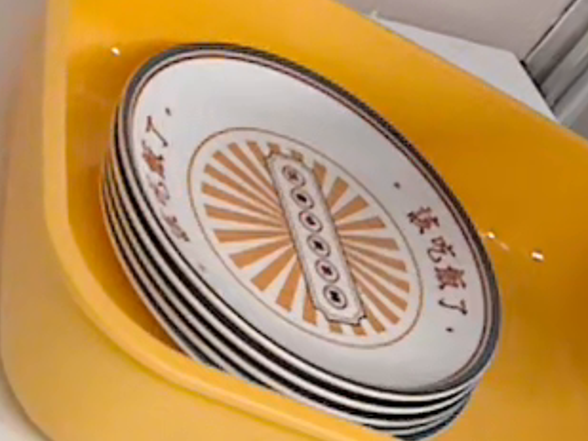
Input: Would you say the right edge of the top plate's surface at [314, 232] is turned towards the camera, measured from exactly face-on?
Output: No
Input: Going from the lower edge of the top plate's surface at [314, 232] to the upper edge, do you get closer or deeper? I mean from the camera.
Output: Deeper
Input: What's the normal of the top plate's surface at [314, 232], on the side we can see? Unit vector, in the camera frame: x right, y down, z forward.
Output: (0.50, -0.66, -0.56)
